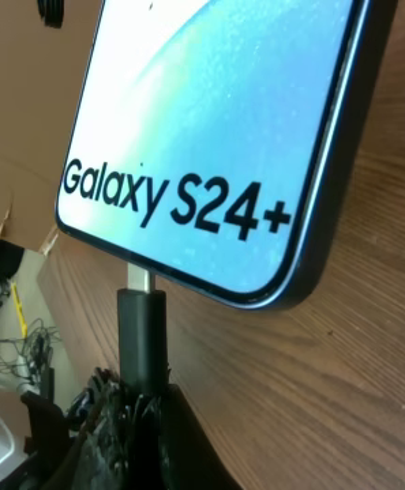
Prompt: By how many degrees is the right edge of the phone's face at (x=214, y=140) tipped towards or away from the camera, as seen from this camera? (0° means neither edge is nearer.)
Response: 43 degrees towards

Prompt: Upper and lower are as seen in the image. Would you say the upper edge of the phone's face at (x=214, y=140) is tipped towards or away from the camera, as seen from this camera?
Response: Away

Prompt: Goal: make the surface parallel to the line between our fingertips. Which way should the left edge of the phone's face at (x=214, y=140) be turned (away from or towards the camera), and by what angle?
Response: Turn it 48 degrees towards the camera

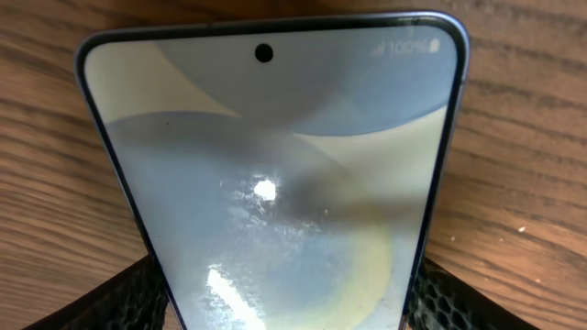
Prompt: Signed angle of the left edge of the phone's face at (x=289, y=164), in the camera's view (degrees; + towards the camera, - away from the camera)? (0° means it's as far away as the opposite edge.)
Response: -2

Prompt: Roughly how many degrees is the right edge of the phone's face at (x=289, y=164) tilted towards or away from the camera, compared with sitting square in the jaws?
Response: 0 degrees

